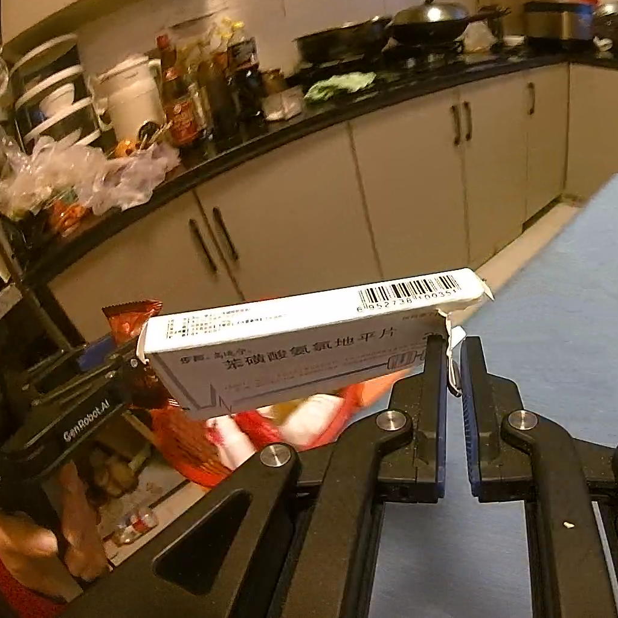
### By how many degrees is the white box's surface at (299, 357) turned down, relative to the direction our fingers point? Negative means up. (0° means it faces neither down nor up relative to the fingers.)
22

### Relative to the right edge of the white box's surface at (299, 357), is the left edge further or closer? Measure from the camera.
closer

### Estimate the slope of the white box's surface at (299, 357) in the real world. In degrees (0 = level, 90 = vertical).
87 degrees

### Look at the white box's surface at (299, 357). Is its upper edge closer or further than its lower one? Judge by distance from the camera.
closer

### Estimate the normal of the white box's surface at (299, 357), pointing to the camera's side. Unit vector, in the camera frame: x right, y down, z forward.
(0.18, 0.66, -0.73)

